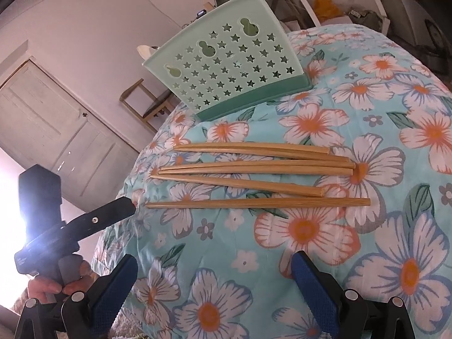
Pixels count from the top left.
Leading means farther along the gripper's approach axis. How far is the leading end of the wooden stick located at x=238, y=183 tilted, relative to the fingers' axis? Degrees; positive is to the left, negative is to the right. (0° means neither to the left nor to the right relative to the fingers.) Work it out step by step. Ends: left x=150, y=176; right x=324, y=193
Axis, right to left (right, down, forward): x=-0.73, y=-0.02, z=0.68
Fingers: x=-0.06, y=-0.08, z=1.00
Result: 44
